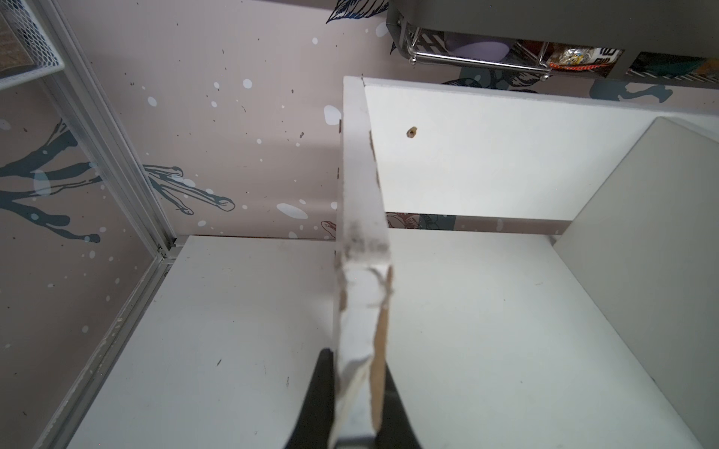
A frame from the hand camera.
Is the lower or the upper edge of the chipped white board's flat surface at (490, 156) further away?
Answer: lower
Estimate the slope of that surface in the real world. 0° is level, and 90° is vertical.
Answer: 88 degrees
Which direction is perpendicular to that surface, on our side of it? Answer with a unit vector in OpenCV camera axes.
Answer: (0.06, 0.67, -0.74)
